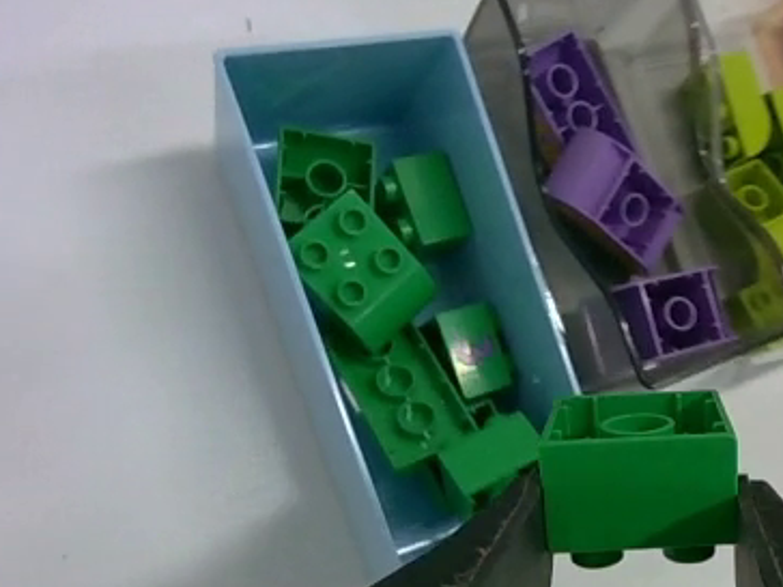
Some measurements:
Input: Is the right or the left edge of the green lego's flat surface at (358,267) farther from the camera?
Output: Right.
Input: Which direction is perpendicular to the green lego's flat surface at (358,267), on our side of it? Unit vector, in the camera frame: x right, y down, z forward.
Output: x=0.22, y=-0.04, z=-0.97
